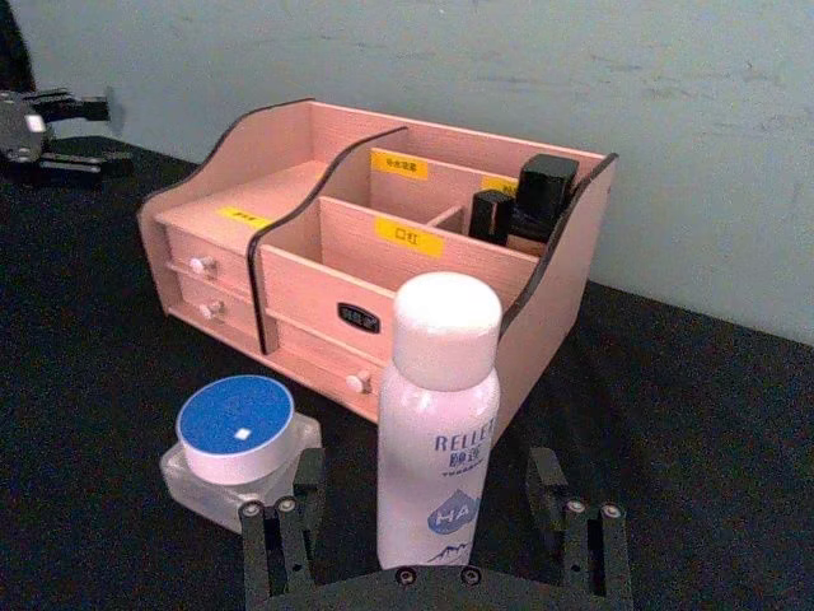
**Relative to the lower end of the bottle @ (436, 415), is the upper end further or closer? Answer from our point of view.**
Closer.

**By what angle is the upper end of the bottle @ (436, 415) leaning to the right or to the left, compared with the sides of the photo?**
To the right by 6°.

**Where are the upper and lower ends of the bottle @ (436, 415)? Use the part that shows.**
(450, 272) and (421, 573)

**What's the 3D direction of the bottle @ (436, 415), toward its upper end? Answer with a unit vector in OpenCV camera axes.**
(0.05, -0.88, -0.47)

